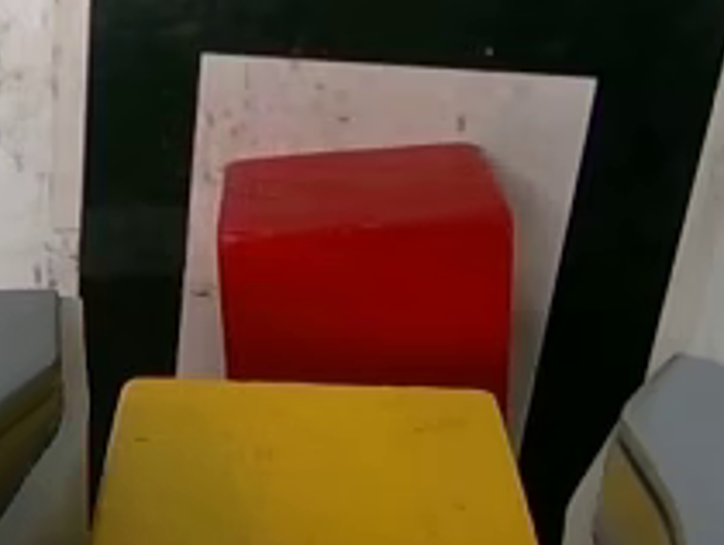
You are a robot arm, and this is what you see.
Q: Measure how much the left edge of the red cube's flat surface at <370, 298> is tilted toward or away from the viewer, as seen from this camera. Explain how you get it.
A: Normal (right, down, forward): x=0.02, y=0.28, z=-0.96
Result: toward by 1°
